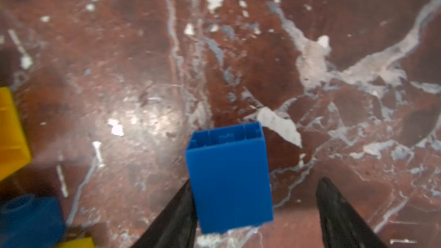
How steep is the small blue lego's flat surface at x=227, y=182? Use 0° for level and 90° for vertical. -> 1 deg.
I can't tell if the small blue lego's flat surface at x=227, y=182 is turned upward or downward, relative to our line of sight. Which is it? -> Downward.
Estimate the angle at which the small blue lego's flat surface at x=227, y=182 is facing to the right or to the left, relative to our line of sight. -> To the left by 1 deg.
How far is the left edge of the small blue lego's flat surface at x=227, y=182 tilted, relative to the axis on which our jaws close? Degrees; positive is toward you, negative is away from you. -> 6
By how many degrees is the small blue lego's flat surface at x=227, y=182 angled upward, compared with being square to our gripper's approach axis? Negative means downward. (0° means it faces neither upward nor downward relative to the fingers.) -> 15
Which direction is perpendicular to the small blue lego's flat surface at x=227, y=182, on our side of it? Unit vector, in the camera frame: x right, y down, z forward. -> x=-0.06, y=0.42, z=-0.91
